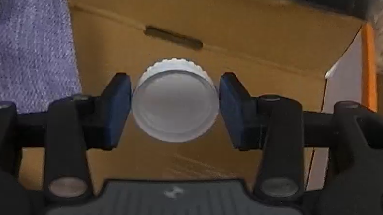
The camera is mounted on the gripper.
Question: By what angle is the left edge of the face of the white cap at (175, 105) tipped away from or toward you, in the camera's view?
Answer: away from me by 2°

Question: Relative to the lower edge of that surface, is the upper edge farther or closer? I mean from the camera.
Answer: closer

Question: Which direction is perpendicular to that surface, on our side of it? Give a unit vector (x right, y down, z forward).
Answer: (0.01, 0.30, -0.95)

